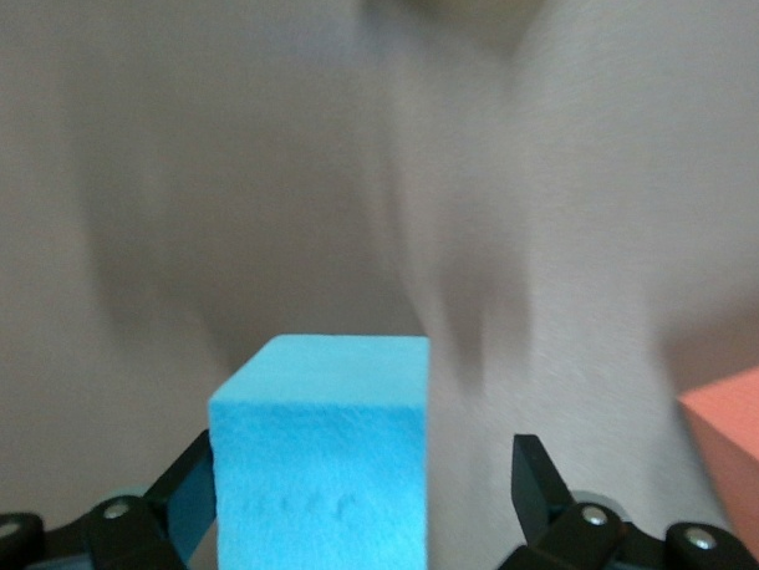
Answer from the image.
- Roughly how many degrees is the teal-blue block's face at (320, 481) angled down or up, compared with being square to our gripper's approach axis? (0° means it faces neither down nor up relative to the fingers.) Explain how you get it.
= Normal (right, down, forward): x=-0.12, y=0.14, z=-0.98
Fingers: x=0.05, y=-0.10, z=0.99
Result: Down by 2°.
